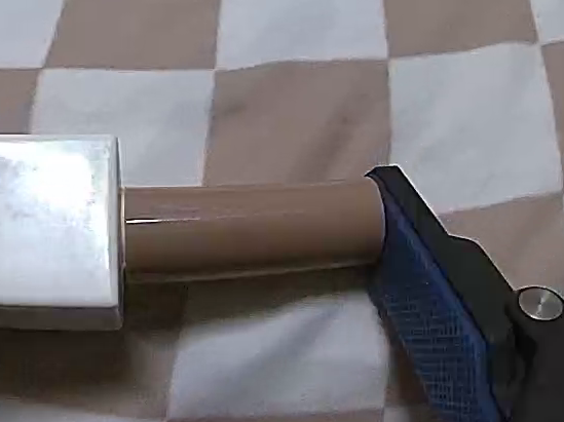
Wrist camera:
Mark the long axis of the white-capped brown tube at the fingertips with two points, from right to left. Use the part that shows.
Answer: (384, 221) and (124, 238)
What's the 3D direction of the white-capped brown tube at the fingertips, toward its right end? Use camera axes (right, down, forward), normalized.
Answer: (0.97, -0.06, 0.24)
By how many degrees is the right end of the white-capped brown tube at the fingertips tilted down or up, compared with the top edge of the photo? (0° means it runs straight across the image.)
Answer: Up by 4 degrees
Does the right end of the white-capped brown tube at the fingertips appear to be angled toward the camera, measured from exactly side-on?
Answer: No
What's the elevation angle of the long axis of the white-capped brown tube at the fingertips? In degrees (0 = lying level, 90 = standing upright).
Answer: 10 degrees
